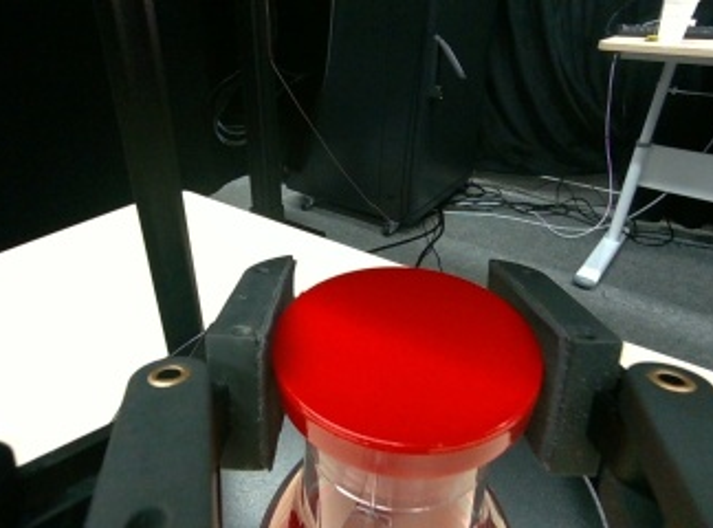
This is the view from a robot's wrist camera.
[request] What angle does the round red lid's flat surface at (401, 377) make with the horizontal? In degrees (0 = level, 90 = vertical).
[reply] 1°
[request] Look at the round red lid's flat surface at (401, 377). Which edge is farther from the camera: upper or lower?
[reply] upper
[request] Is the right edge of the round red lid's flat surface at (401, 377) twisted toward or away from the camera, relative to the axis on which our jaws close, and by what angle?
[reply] 0°
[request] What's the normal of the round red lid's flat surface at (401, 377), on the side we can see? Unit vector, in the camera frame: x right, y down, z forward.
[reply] x=0.02, y=-0.85, z=-0.52
